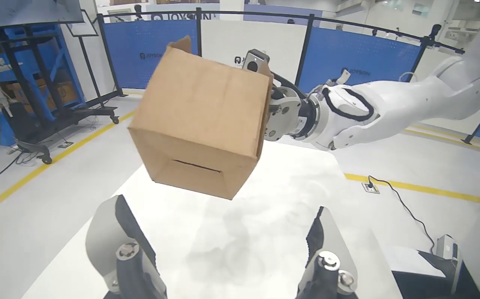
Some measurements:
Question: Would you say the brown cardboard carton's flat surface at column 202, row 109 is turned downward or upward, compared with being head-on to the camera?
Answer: up

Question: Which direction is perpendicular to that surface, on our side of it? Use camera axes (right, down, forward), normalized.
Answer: x=0.20, y=-0.52, z=-0.83

